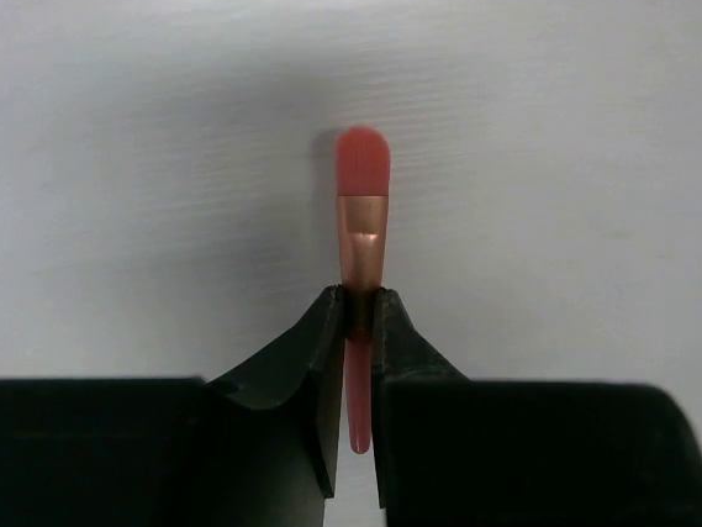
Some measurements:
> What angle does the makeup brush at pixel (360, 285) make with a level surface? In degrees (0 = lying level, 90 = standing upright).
4 deg
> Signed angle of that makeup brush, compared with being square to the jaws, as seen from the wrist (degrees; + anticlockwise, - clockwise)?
-2
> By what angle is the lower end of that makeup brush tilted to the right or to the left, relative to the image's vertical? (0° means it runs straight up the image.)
to the left by 1 deg
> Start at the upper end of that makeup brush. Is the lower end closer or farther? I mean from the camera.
farther
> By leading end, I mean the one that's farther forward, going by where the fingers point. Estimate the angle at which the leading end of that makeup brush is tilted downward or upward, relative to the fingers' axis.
upward by 59 deg
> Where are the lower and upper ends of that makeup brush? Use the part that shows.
(357, 452) and (364, 126)
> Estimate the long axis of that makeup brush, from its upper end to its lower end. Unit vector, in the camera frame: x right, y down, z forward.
x=-0.01, y=0.93, z=0.37
